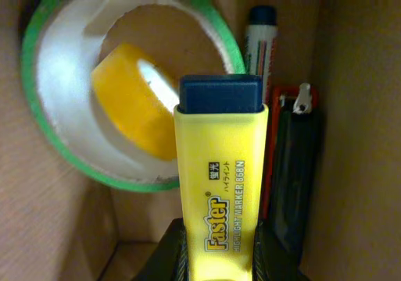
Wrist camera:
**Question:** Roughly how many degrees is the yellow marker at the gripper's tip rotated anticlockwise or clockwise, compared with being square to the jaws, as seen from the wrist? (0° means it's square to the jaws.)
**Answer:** Anticlockwise by 1 deg.

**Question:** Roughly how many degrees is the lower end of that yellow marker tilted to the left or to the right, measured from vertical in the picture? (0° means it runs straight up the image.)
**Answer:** 0 deg.

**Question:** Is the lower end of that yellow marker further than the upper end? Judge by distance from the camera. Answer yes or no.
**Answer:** Yes.

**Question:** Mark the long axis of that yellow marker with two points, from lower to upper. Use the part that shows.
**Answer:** (222, 280) and (220, 75)

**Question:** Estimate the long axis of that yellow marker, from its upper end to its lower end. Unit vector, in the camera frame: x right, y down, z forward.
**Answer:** [0.04, 0.93, 0.37]

